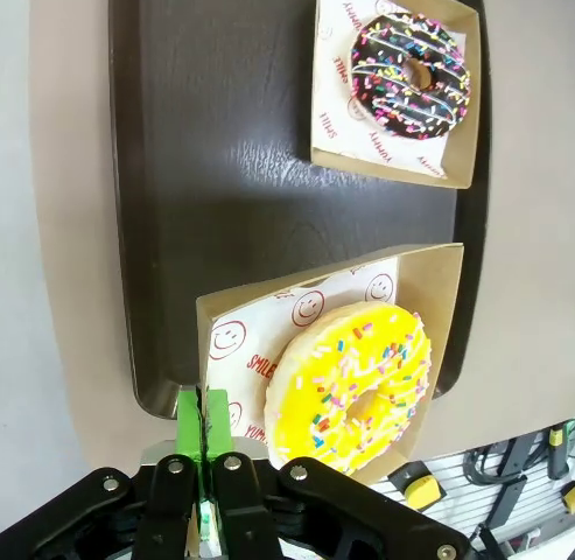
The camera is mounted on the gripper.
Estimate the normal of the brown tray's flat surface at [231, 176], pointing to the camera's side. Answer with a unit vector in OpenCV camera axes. (0.18, 0.30, -0.94)
